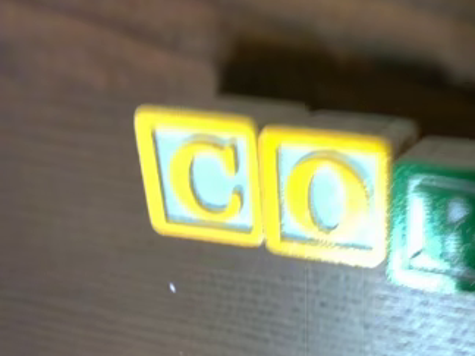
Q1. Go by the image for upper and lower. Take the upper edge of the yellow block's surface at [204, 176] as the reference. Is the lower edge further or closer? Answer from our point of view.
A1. further

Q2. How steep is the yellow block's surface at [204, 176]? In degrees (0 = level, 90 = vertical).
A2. 0 degrees

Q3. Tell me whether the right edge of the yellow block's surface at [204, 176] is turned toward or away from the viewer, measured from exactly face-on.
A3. toward

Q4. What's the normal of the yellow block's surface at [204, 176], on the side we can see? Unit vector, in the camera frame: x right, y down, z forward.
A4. [-0.52, 0.24, -0.82]

